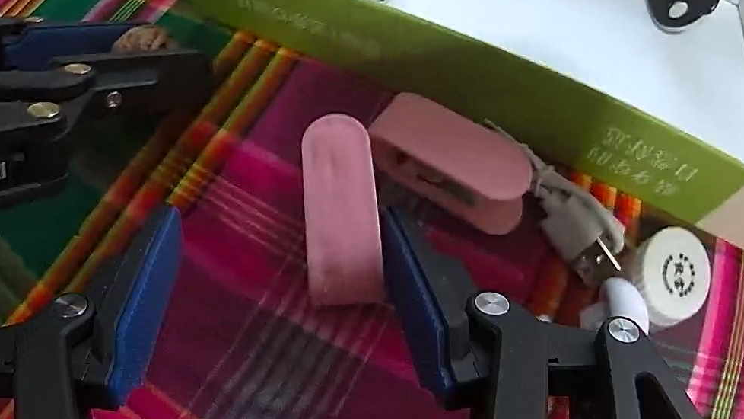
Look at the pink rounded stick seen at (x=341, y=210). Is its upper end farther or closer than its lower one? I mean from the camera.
Farther

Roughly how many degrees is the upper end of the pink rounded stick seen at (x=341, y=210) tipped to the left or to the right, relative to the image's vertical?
To the left by 5 deg

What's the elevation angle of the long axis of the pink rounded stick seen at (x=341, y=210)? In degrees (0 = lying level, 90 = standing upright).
9 deg

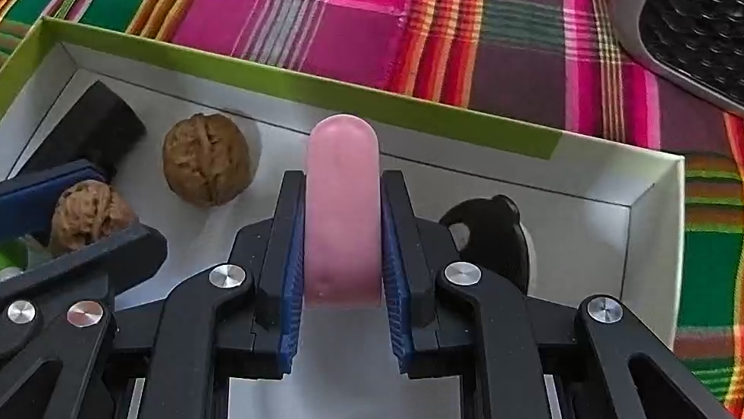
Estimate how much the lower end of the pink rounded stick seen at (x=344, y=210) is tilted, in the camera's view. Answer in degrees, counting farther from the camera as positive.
-5

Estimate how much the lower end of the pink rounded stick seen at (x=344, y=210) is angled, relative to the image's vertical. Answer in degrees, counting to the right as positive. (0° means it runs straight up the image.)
0

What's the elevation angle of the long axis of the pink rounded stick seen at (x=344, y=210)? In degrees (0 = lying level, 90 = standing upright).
15 deg

